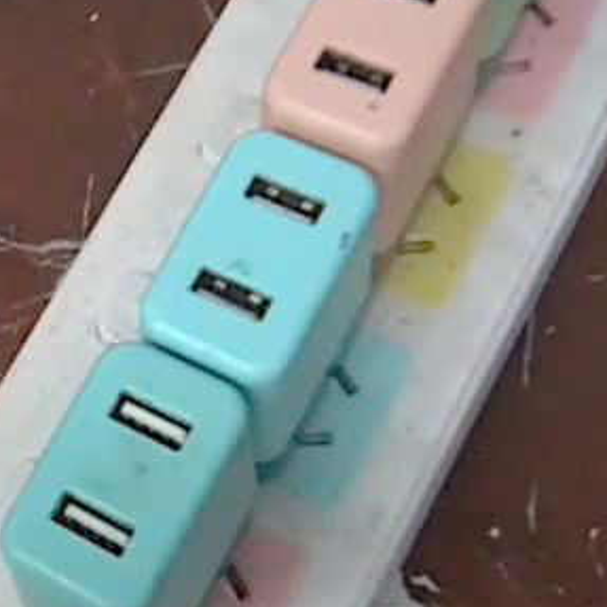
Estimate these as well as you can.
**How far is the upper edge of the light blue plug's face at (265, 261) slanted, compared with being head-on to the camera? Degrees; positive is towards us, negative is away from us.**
-28

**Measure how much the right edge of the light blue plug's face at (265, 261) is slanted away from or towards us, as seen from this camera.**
away by 2°

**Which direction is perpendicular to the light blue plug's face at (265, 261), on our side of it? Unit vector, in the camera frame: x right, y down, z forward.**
x=0.05, y=-0.44, z=-0.90

